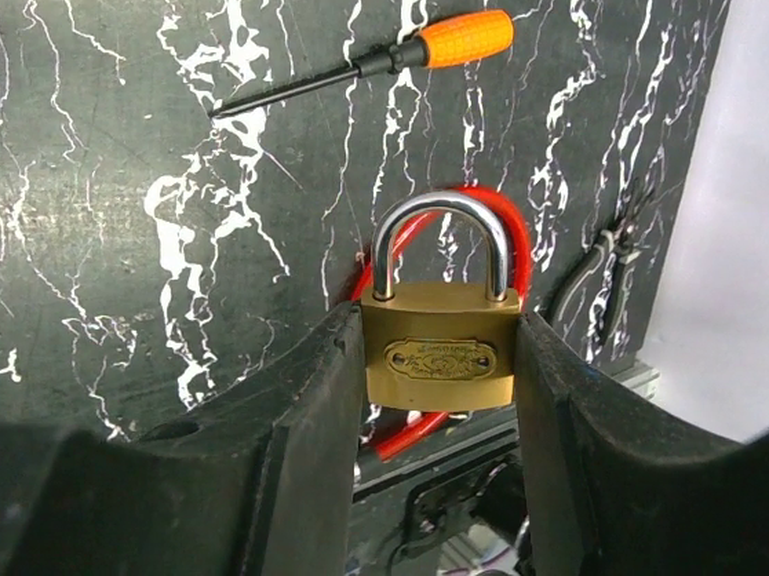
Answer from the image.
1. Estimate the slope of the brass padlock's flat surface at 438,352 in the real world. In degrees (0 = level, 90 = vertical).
43 degrees
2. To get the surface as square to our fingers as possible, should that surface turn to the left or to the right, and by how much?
Turn it to the right by 1 degree
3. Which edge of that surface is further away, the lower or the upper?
The lower edge
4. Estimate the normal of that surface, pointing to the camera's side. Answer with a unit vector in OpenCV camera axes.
(-0.12, 0.38, -0.92)
